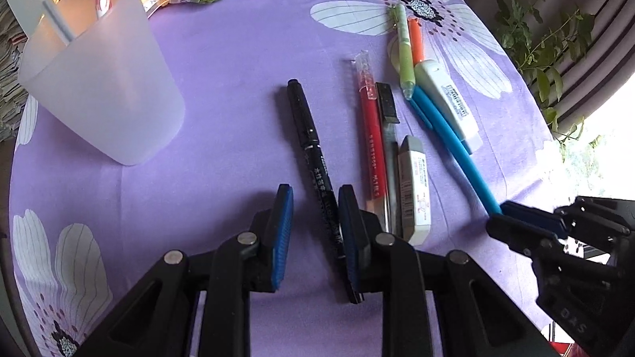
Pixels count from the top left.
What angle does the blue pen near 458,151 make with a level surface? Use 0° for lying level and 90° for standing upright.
3°
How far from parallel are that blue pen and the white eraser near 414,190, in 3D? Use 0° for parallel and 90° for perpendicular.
31°
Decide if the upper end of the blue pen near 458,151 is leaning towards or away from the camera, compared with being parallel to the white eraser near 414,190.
towards
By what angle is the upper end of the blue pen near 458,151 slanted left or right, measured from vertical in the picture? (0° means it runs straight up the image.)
left by 34°
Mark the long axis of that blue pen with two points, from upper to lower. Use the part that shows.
411,89 and 498,217
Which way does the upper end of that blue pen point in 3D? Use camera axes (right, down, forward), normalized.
x=-0.48, y=-0.85, z=0.23
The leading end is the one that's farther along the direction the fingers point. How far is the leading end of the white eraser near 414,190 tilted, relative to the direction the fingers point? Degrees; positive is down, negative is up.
-51
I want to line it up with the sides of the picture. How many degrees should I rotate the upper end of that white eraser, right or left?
turn it right by 3°
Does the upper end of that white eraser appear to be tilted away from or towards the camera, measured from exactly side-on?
away
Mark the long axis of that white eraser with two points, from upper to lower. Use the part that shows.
410,135 and 415,245
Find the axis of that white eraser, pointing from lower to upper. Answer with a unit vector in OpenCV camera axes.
x=0.05, y=-0.97, z=0.22
